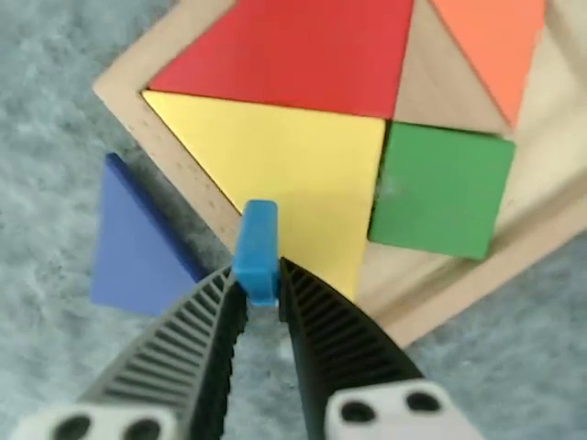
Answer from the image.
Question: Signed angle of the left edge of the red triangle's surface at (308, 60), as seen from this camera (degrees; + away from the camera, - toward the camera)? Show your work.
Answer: Normal (right, down, forward): (-0.03, 0.25, -0.97)
Result: 0

